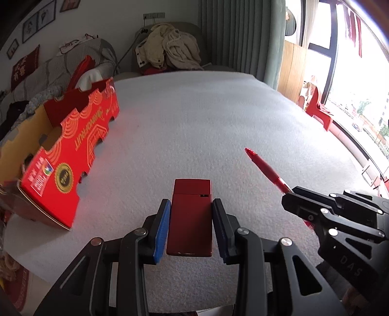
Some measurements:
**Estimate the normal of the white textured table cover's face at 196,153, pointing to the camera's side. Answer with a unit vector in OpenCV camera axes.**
[0.02, -0.72, -0.69]

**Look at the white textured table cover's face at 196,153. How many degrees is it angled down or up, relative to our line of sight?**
up by 48 degrees

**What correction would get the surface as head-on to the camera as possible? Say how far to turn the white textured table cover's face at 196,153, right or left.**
turn it left by 2 degrees

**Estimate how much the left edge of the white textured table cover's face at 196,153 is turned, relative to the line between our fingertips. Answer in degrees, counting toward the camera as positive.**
-1

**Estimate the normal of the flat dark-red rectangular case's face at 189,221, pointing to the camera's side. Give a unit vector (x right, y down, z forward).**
[0.01, -0.64, -0.77]

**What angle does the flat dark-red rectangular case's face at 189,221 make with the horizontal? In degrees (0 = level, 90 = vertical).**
6 degrees

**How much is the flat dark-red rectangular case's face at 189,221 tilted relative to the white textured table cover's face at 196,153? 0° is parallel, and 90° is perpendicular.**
6 degrees

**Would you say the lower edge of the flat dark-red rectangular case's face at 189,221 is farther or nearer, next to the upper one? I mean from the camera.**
nearer

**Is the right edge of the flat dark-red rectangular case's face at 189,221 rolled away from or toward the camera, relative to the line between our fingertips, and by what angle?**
toward by 1 degree

